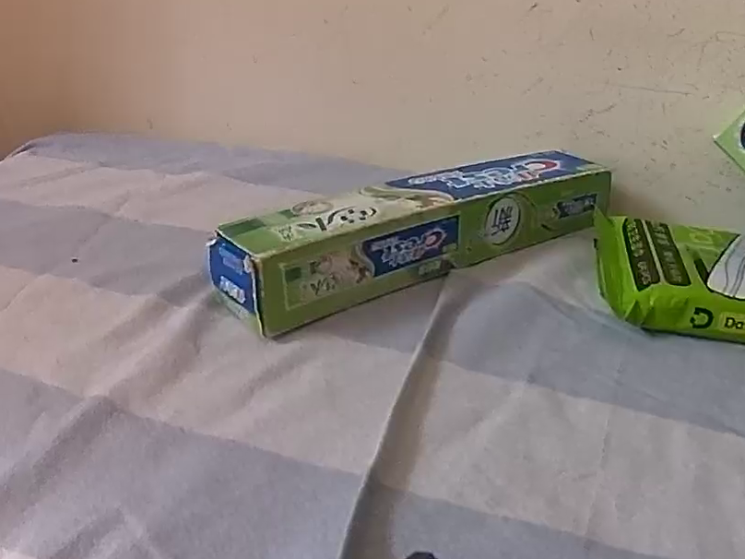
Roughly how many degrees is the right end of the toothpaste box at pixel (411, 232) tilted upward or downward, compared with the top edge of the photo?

Upward by 16°.

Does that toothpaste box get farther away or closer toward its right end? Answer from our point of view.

Farther away.

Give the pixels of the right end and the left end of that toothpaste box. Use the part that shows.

(612, 181) and (214, 295)

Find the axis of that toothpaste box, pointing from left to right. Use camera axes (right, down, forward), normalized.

[0.80, -0.26, 0.53]

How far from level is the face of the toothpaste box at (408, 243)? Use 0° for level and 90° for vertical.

82°.

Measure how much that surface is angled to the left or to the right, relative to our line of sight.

To the right by 40°.

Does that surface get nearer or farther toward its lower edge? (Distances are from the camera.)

Farther.

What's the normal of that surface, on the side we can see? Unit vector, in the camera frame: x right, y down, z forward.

[0.59, 0.27, -0.76]

